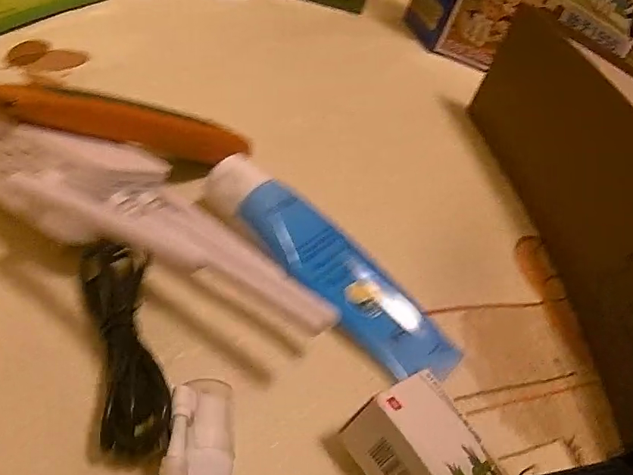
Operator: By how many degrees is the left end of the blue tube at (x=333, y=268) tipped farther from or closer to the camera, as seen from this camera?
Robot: 2 degrees farther from the camera
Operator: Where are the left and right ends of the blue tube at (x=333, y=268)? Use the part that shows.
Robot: (x=215, y=167) and (x=443, y=378)
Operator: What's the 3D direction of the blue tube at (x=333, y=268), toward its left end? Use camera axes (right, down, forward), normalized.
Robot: x=-0.74, y=-0.67, z=0.08
